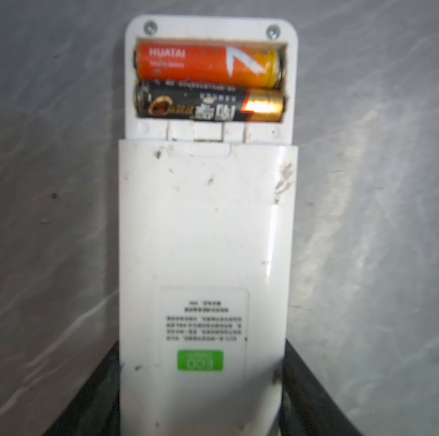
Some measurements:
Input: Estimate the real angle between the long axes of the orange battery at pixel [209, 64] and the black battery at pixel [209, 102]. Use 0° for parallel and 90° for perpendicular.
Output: 1 degree.
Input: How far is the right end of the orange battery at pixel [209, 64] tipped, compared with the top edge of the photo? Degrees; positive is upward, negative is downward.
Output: -4
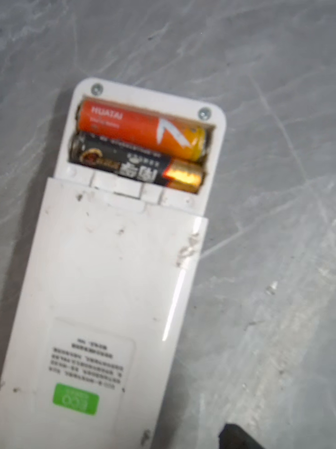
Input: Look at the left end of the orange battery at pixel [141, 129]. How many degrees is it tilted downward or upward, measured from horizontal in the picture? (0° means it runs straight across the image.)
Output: 16 degrees up.
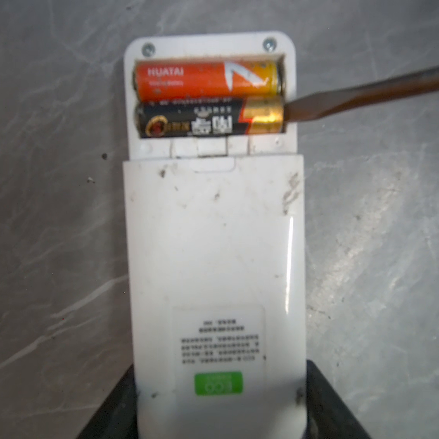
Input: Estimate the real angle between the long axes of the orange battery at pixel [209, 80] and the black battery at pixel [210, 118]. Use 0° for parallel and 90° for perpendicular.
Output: 2 degrees.
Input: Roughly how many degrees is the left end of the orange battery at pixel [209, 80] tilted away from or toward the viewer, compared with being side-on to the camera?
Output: 1 degree away.
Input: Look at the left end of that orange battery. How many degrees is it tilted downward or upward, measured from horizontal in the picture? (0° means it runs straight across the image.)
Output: 3 degrees down.
